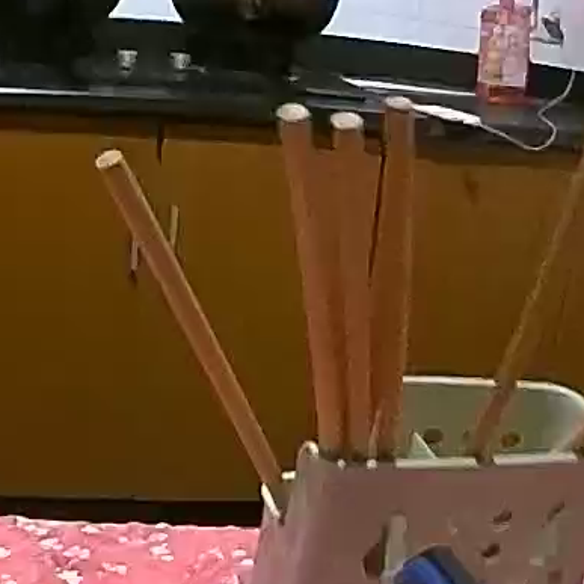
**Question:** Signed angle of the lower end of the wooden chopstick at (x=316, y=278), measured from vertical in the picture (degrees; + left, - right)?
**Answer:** -6

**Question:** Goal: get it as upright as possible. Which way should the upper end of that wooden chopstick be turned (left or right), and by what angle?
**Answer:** Turn it 12° right

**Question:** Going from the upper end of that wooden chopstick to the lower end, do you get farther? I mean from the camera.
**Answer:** Yep

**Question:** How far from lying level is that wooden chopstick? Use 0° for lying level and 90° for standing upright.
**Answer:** 61°

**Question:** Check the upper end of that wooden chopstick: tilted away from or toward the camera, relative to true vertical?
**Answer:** Toward the camera

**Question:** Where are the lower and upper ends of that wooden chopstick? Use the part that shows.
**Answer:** (x=331, y=455) and (x=293, y=102)

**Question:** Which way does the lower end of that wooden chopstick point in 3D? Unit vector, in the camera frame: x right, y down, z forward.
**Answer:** [0.10, 0.75, 0.66]

